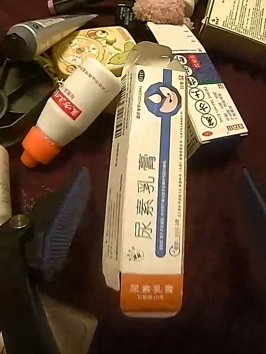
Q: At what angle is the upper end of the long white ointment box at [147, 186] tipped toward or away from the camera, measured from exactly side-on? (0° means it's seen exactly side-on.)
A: 7 degrees away from the camera.
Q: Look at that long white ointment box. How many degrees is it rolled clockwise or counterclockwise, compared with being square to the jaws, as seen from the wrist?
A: 1 degree clockwise.
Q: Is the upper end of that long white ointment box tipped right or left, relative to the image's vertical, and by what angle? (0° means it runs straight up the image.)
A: 2 degrees right.
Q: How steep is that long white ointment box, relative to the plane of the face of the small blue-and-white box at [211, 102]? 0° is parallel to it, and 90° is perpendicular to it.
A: 14 degrees.
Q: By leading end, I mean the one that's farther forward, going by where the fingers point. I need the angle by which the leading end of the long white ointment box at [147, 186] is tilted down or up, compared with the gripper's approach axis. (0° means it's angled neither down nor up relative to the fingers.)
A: 52 degrees up.
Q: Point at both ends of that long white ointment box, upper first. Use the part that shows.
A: [152, 54] and [145, 316]
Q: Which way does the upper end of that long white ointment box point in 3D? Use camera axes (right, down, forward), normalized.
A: x=0.04, y=-0.99, z=0.12
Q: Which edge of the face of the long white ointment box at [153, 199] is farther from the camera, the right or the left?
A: The right edge.
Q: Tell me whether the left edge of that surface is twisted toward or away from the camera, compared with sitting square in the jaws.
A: Toward the camera.
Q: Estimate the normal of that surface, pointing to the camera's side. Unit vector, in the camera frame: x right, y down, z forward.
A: x=0.08, y=-0.12, z=-0.99
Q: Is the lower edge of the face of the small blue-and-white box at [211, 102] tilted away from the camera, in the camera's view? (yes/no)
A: No.
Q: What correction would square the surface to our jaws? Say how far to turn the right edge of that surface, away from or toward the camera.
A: Turn it 15 degrees toward the camera.
